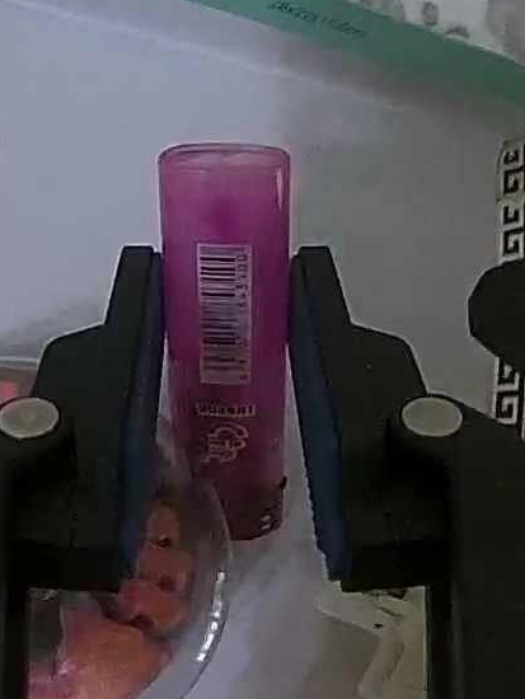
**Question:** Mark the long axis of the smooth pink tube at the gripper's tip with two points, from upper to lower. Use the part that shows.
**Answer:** (220, 143) and (242, 539)

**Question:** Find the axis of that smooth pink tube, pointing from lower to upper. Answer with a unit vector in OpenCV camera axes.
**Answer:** (-0.04, -0.93, -0.36)

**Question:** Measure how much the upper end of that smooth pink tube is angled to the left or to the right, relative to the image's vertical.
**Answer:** 3 degrees left

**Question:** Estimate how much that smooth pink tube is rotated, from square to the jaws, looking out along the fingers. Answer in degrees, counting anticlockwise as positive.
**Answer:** 4

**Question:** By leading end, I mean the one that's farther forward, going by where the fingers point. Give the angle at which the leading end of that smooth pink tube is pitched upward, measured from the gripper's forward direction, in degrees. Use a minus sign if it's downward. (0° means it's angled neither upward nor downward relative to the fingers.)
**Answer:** 75

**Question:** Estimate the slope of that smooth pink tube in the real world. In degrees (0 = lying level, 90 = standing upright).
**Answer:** 24 degrees

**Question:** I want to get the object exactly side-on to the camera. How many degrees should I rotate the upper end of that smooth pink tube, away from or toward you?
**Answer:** turn it 22 degrees away from me

